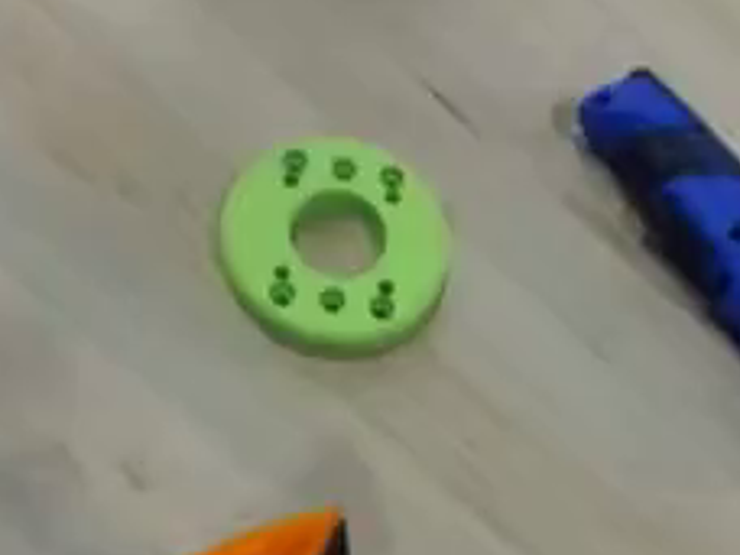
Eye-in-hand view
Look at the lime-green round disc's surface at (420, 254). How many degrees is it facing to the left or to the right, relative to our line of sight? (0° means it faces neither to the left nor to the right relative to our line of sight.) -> right by 8°
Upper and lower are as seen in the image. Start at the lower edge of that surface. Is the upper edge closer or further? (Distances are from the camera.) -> further
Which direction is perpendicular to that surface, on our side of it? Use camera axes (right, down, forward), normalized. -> [0.08, -0.42, -0.90]
